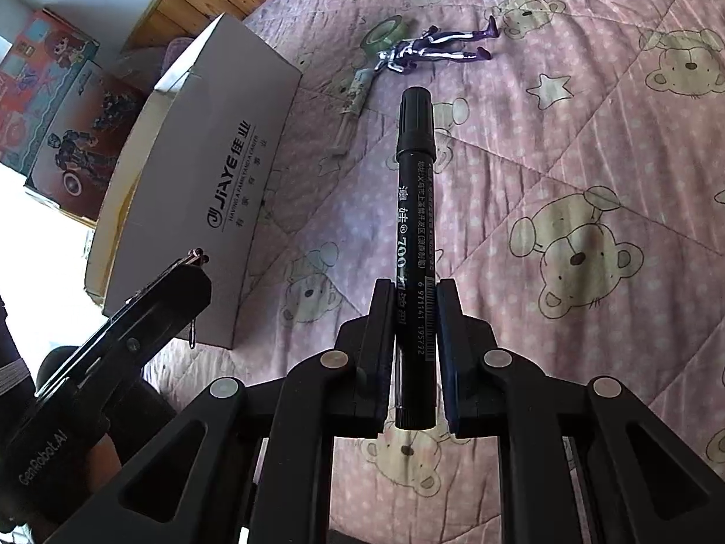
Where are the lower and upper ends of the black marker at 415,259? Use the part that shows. 415,429 and 414,87
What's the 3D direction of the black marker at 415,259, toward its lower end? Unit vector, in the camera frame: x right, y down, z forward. [-0.04, 0.98, -0.21]
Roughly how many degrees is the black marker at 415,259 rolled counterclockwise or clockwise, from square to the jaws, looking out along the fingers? 0°
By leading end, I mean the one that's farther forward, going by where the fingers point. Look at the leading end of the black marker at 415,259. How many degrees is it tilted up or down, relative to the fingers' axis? up by 51°
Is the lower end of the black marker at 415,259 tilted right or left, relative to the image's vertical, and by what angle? 0°
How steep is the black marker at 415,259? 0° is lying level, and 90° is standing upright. 3°
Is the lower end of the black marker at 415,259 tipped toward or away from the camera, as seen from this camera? toward the camera
